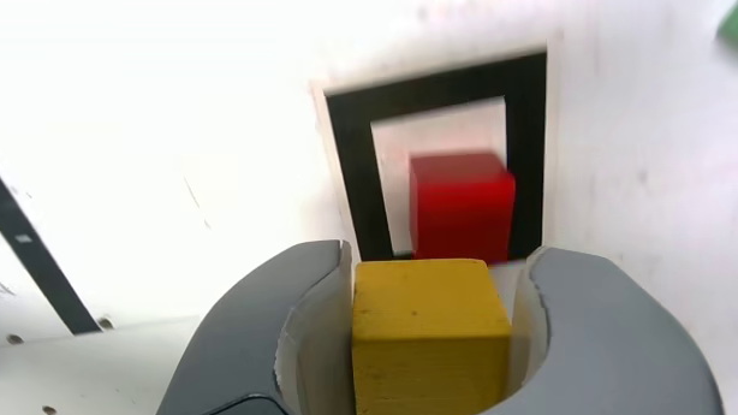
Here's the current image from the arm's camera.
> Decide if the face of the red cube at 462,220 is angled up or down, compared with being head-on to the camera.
Down
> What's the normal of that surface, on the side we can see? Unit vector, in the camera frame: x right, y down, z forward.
[0.02, 0.44, -0.90]
